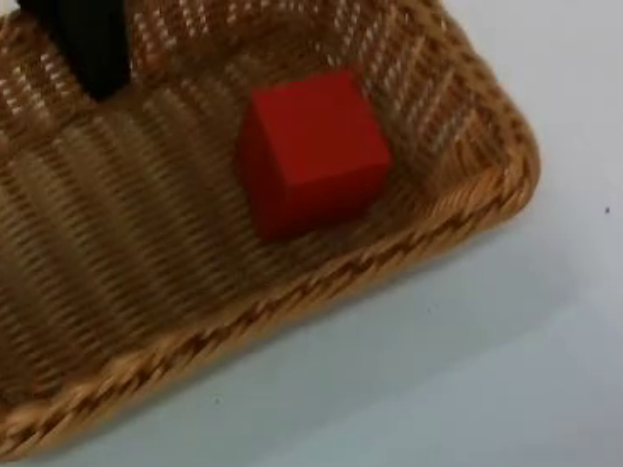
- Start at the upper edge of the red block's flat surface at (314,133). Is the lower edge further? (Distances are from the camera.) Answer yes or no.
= no
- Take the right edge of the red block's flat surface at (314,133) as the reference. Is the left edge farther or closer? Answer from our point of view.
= closer
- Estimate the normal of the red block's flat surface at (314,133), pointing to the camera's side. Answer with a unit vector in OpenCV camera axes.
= [0.17, -0.50, -0.85]
